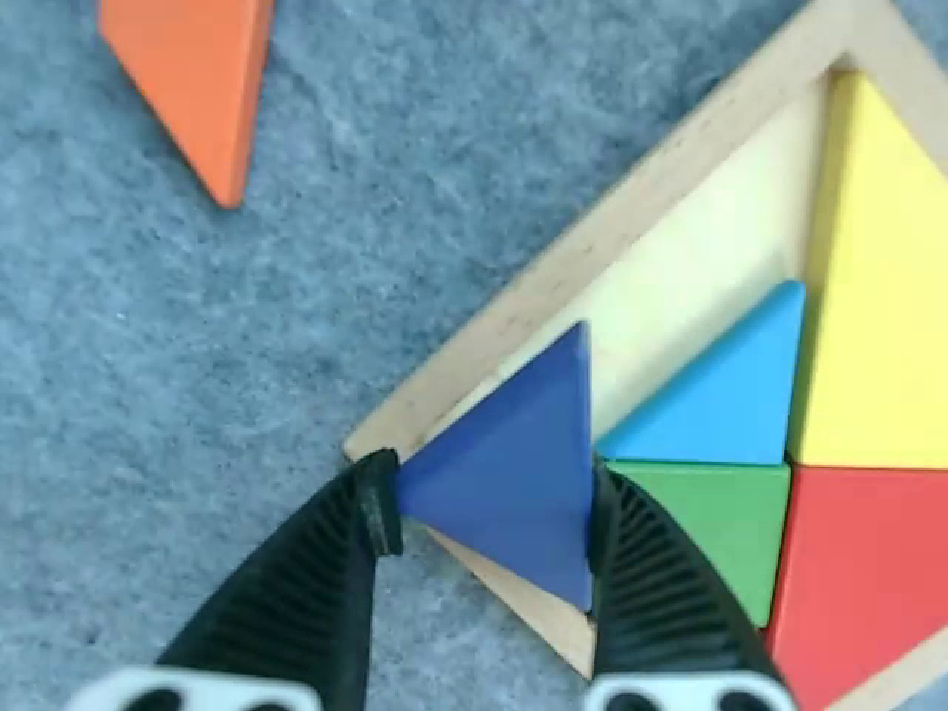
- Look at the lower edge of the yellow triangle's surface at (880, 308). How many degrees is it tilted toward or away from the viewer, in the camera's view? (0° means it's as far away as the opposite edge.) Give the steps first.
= Normal (right, down, forward): (-0.06, 0.25, -0.97)
Result: Away by 13°.
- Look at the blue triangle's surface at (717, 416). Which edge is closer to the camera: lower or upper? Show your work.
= Normal (right, down, forward): (-0.09, 0.26, -0.96)
Result: Upper.
